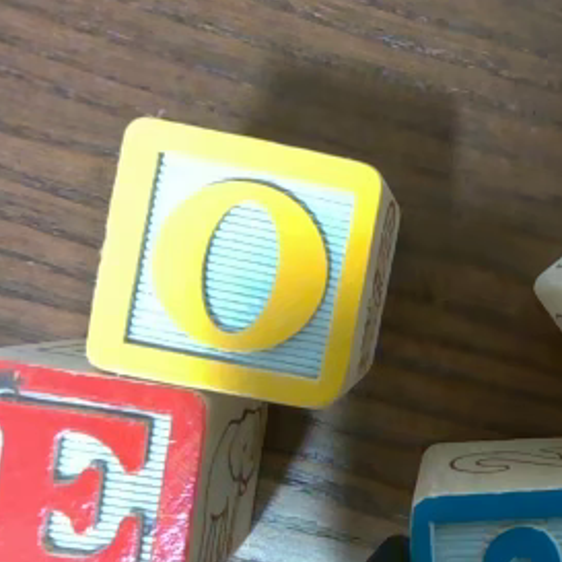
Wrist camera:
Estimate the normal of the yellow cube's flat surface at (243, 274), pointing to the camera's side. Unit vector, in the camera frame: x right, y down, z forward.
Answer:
[-0.22, -0.02, -0.98]
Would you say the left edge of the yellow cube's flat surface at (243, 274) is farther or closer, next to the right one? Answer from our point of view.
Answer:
farther
